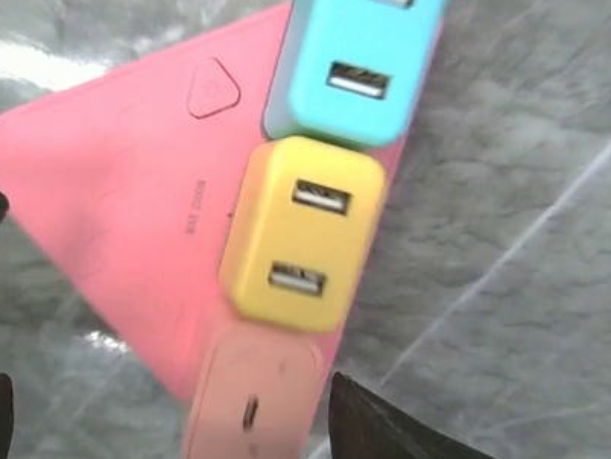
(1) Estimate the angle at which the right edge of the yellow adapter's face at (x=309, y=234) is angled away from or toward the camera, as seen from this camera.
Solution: Away from the camera by 10°.
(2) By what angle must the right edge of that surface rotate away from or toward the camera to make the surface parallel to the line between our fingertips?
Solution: Turn it away from the camera by 1°.
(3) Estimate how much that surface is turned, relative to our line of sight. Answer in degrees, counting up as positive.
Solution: -5
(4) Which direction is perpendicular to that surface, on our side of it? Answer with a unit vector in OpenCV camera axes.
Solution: [0.17, 0.07, -0.98]
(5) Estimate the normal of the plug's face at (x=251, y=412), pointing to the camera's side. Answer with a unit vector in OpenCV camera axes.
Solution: [0.19, 0.07, -0.98]
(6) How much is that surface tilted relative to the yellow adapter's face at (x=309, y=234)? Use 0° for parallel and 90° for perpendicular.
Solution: 1°.
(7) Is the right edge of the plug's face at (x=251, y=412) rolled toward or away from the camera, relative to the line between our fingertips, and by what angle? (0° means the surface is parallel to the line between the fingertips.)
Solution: 0°.
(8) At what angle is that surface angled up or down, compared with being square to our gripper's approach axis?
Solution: Up by 38°.
